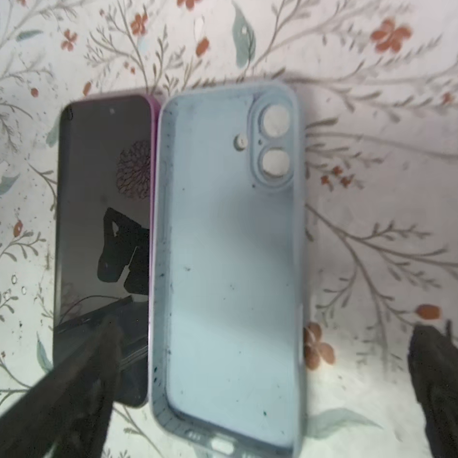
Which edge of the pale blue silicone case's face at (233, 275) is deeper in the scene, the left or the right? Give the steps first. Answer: Normal (right, down, forward): x=-0.49, y=0.10, z=-0.86
Result: Left
